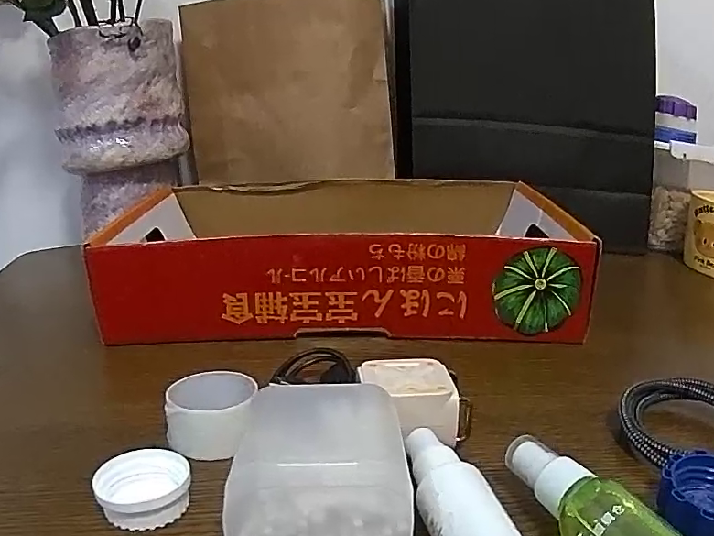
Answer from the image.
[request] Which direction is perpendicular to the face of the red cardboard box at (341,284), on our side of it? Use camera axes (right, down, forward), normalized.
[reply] x=0.01, y=0.33, z=-0.94
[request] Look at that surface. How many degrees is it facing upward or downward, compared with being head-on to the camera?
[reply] 21° downward
